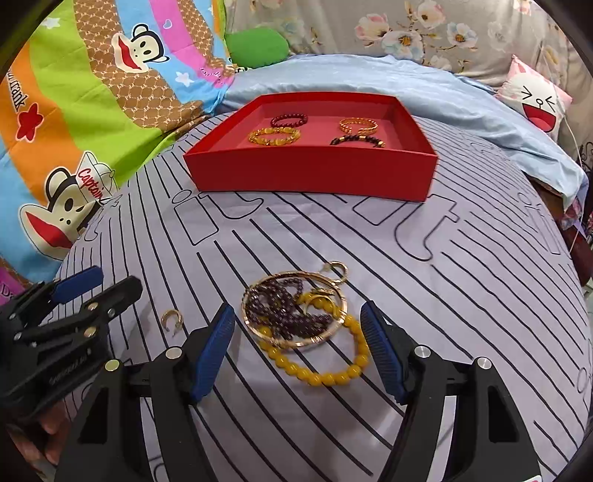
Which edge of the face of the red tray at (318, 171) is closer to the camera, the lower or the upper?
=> Upper.
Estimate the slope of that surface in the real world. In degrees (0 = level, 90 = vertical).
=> 89°.
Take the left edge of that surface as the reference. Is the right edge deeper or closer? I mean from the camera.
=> Closer.
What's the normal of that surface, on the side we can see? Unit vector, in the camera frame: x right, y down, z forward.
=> [-0.20, 0.77, -0.60]
